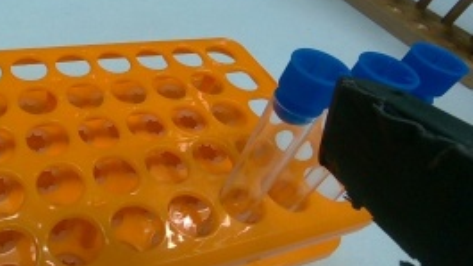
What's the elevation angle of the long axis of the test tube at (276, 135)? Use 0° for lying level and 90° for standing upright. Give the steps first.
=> Ends: lower (230, 215); upper (323, 53)
Axis, upper to lower (right, down, forward): (-0.29, 0.64, 0.71)
Up: (0.38, -0.65, -0.66)
Result: 84°
